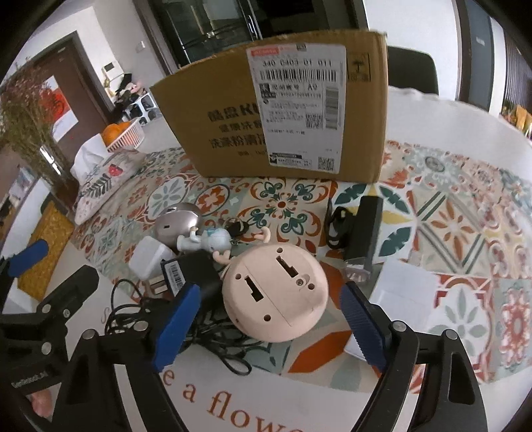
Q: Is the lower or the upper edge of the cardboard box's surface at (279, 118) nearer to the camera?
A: The upper edge
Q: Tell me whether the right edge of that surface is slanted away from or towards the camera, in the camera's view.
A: Towards the camera
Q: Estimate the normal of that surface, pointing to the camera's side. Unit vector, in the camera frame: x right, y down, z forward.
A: (-0.32, 0.80, -0.51)
